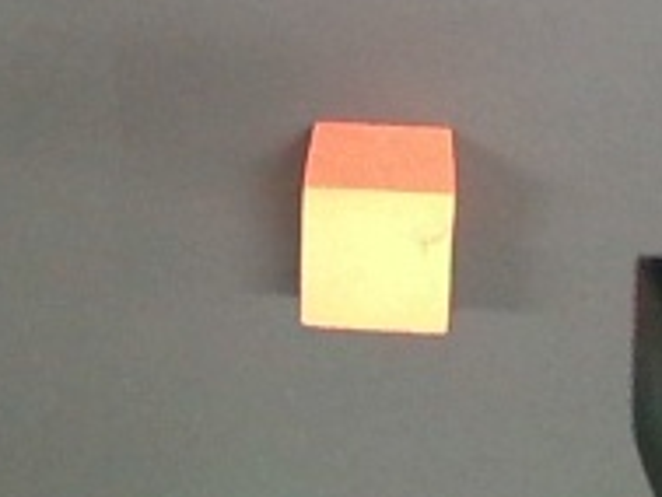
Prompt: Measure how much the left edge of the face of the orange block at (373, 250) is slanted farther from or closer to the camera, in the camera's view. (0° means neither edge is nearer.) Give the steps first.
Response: Normal (right, down, forward): (-0.10, 0.47, -0.87)
Result: 4° farther

